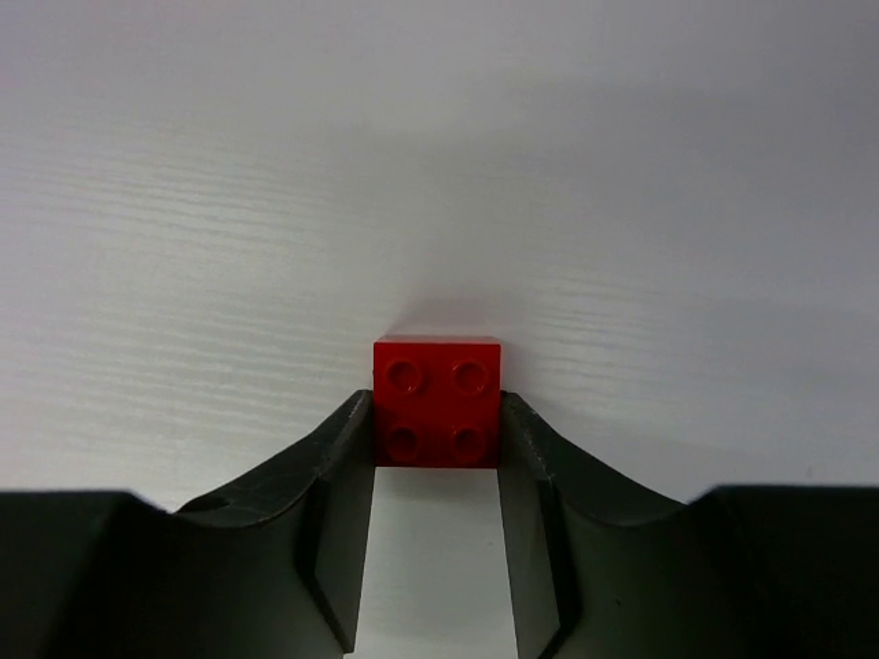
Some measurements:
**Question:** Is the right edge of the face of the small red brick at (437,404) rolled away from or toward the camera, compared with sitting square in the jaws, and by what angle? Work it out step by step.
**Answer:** Normal (right, down, forward): (-0.02, 0.01, -1.00)
Line between the fingertips: (1.00, -0.01, -0.01)
Result: toward by 1°

